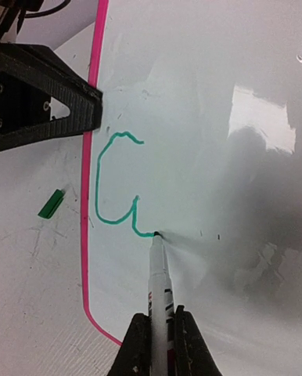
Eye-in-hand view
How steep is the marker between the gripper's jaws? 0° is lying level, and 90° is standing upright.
38°

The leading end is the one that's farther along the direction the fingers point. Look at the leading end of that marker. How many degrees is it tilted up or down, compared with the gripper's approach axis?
6° down

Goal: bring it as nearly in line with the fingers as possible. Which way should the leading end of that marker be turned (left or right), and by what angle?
Turn it 2° right

